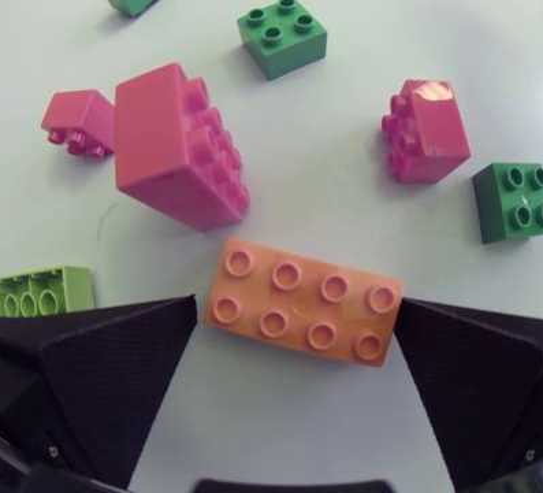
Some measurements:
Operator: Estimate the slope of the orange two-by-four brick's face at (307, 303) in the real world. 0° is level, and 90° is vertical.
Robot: 1°.
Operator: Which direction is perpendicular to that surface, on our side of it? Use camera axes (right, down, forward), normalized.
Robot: [-0.12, -0.12, -0.99]
